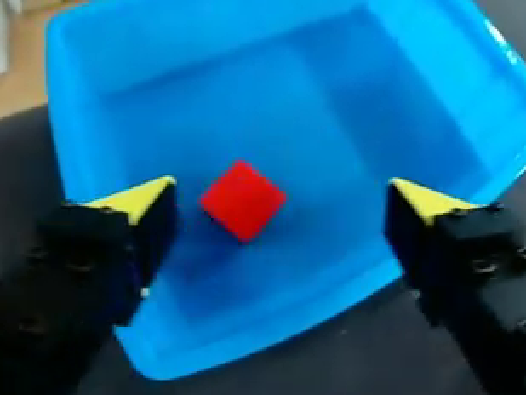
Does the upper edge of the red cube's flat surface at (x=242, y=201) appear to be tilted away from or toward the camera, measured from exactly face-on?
away
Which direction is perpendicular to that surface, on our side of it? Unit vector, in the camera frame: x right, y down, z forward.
[0.03, -0.19, -0.98]
